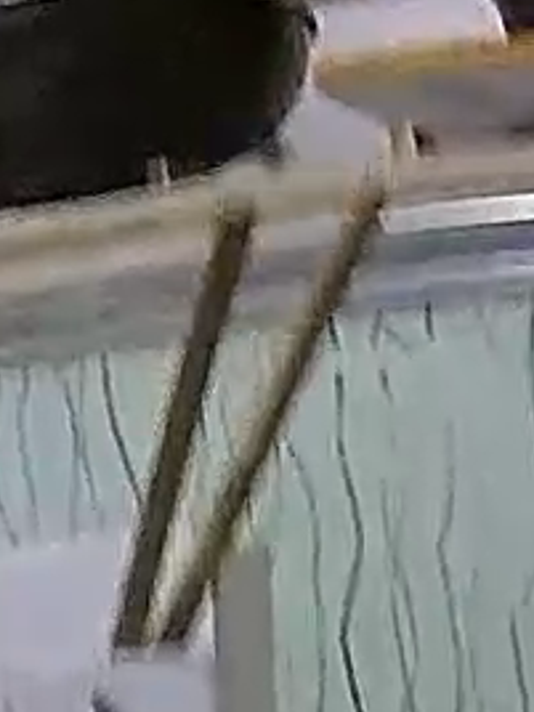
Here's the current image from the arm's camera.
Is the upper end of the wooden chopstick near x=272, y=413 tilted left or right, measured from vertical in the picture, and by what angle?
Right by 24 deg.
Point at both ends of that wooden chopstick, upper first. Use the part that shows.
x=381, y=182 and x=170, y=650
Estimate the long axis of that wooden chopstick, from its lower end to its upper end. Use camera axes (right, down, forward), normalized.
x=0.38, y=-0.93, z=0.02
